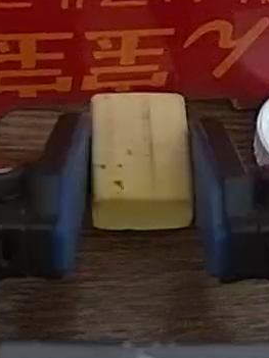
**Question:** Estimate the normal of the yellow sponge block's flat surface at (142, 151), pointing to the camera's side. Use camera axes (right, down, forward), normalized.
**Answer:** x=-0.03, y=-0.52, z=-0.86

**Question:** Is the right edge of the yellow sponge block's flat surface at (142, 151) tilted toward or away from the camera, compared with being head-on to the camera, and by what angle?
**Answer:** 1 degree toward

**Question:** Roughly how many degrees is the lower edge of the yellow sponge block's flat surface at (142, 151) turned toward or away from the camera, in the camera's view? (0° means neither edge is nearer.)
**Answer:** 33 degrees toward

